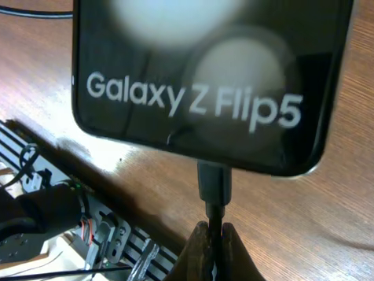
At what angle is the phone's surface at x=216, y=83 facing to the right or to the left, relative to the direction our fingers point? 19 deg to the left
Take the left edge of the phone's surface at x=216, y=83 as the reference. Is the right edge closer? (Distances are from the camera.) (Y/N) Y
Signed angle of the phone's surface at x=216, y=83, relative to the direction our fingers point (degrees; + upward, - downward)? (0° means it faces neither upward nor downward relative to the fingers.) 17
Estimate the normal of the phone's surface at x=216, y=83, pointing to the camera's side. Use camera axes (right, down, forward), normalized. x=-0.43, y=0.13, z=-0.89
